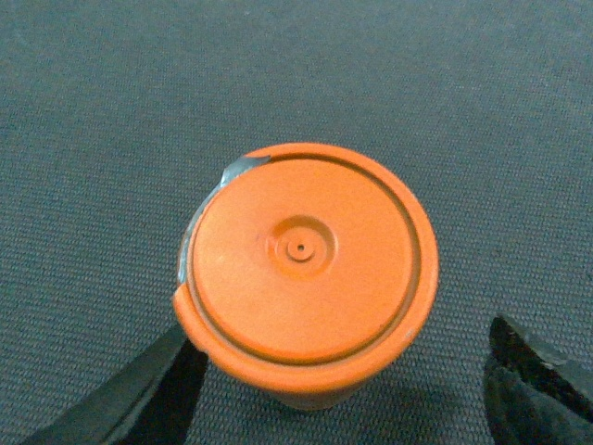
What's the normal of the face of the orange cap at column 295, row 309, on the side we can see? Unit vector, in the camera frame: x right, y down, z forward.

(-0.06, -0.42, -0.90)

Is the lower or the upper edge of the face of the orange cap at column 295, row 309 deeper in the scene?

The upper edge

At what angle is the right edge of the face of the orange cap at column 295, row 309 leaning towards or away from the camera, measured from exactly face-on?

Towards the camera by 4 degrees

